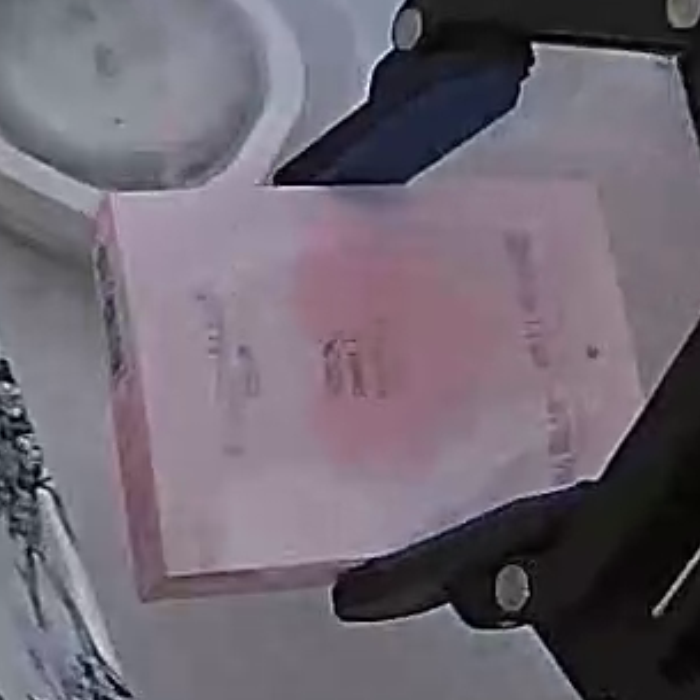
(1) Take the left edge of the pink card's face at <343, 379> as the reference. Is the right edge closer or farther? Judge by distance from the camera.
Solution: farther
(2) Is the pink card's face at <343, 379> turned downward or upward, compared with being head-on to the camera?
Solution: up
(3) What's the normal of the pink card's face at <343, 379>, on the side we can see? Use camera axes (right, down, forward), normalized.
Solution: x=0.31, y=-0.36, z=-0.88
